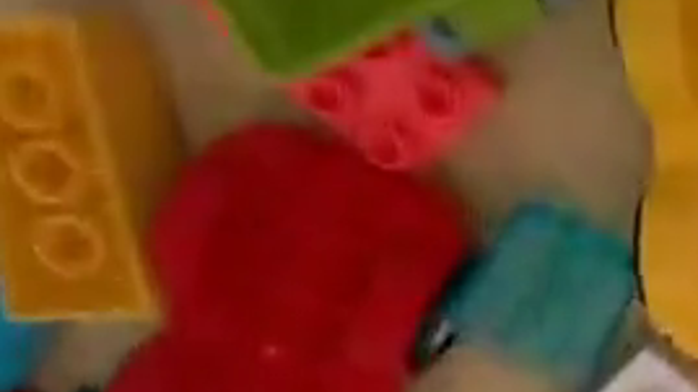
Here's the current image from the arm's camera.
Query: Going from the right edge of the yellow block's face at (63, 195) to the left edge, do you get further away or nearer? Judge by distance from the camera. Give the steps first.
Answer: Normal (right, down, forward): [-0.46, 0.25, -0.85]
Result: further away
